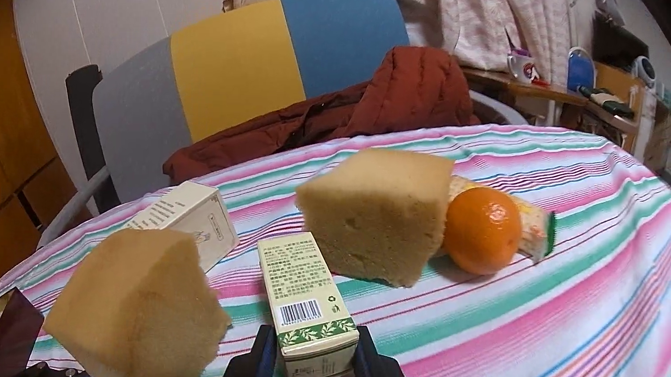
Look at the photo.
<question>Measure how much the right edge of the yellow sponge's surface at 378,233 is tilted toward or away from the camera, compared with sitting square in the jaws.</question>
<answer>toward the camera by 25°</answer>
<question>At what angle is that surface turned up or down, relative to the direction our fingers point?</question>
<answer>down by 24°</answer>
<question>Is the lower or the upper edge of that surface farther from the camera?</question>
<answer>the lower edge</answer>
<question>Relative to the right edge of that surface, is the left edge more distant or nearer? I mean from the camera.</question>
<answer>more distant</answer>
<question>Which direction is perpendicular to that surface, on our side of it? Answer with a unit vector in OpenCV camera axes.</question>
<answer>(-0.35, 0.37, -0.86)</answer>
